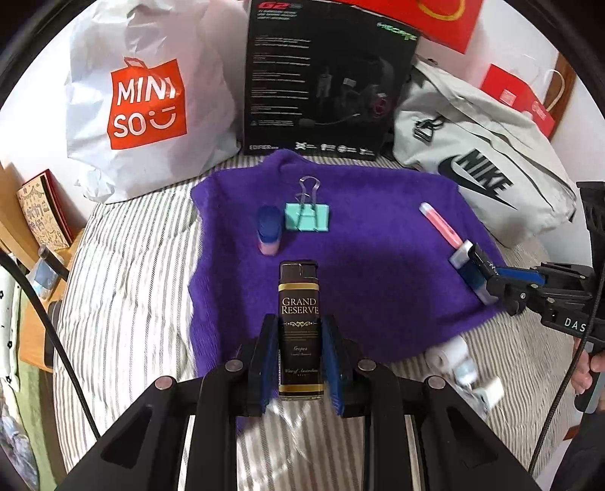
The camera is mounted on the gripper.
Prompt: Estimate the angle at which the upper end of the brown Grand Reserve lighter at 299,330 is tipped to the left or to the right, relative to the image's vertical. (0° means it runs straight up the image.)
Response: 1° to the left.

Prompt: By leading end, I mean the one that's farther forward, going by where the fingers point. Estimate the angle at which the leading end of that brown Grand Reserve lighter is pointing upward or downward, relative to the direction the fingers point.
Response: 51° upward.

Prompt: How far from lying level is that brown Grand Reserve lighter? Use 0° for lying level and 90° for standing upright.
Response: 8°.

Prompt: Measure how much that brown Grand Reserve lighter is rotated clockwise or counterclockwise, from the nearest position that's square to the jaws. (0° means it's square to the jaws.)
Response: 2° counterclockwise.

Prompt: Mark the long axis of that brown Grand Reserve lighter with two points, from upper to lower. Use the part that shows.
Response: 298,260 and 301,399

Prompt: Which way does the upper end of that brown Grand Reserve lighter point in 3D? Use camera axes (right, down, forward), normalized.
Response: (-0.03, -0.89, 0.46)

